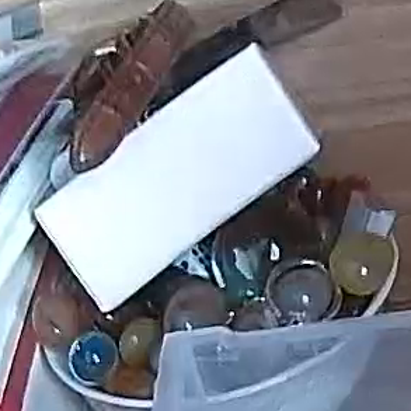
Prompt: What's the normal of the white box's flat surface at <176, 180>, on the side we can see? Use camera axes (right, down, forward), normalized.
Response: [-0.05, 0.21, -0.98]

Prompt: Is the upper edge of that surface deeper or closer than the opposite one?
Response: Closer

